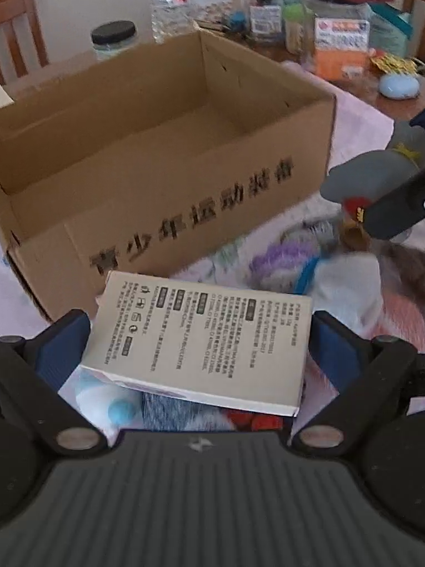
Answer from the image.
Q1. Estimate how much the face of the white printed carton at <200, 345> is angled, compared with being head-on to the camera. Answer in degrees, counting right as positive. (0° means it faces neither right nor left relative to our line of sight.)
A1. -8

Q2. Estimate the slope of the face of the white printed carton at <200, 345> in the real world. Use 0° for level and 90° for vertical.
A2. 7 degrees

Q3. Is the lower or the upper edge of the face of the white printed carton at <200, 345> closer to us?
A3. Lower

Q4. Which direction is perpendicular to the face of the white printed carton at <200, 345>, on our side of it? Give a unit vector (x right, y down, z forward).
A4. [-0.11, -0.47, -0.87]

